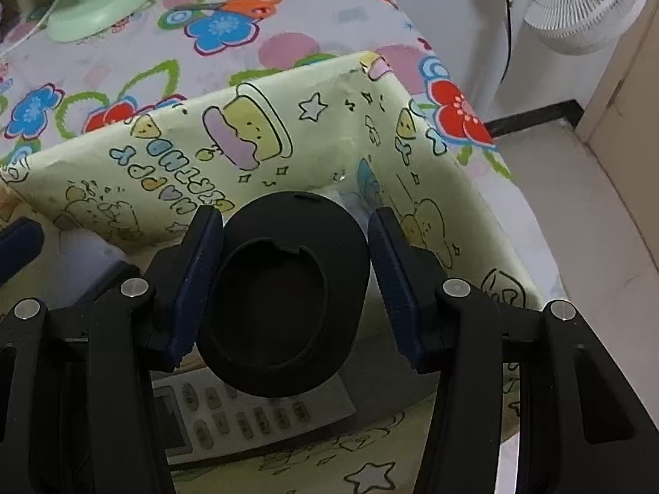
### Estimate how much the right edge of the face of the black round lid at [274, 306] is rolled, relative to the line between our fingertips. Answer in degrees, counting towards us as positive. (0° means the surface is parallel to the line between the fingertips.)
6

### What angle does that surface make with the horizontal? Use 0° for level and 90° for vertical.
10 deg

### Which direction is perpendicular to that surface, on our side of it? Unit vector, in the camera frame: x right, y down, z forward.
[-0.02, -0.20, -0.98]

